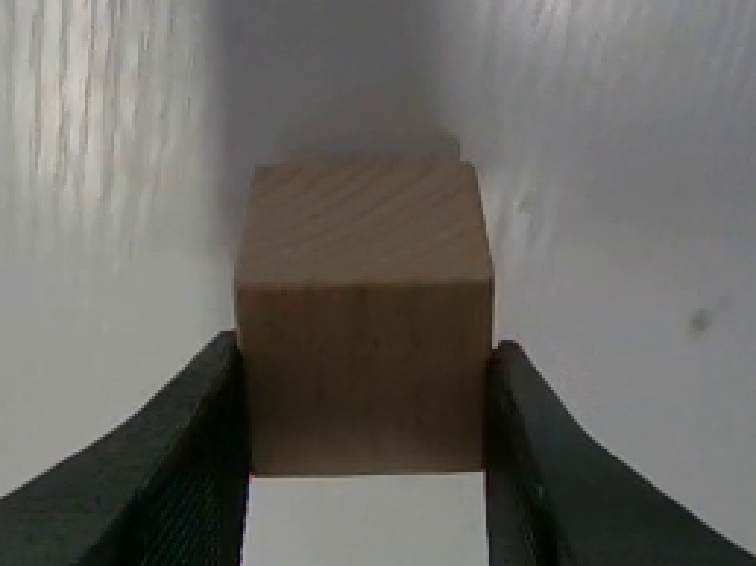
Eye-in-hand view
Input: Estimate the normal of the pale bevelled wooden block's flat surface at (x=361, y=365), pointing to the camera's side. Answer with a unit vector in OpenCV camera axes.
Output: x=0.01, y=0.49, z=-0.87
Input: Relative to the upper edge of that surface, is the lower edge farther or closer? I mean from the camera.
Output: farther
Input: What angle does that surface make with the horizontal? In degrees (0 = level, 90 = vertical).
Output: 4 degrees
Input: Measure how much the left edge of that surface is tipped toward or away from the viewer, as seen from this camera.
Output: 0 degrees
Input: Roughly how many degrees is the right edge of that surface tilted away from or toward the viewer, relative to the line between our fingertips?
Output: away by 3 degrees
